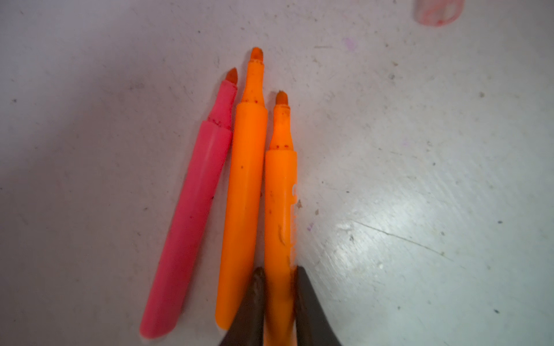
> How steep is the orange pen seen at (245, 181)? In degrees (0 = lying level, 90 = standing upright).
0°
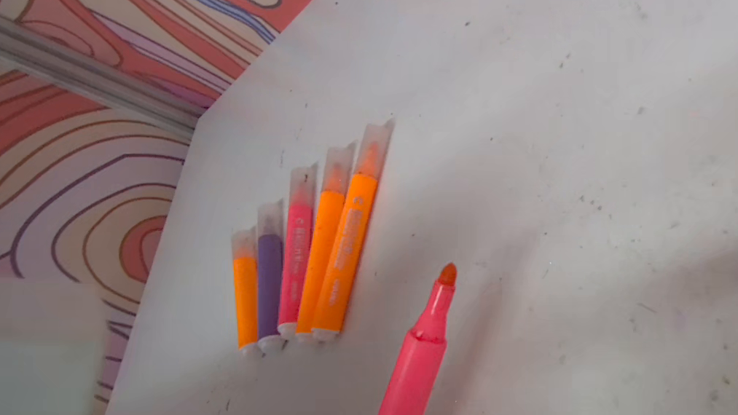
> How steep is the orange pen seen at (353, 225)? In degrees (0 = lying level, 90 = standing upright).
0°
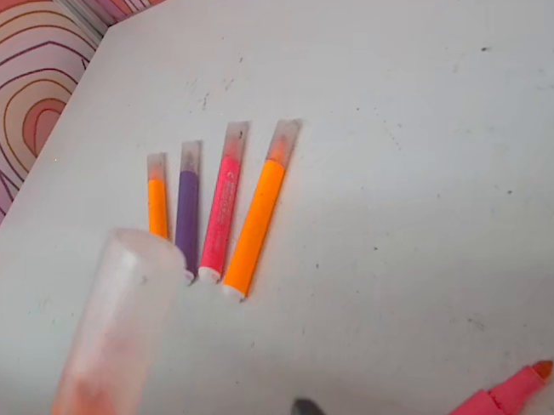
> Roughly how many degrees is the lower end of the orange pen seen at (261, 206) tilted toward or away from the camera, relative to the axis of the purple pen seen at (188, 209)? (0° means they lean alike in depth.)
15° away
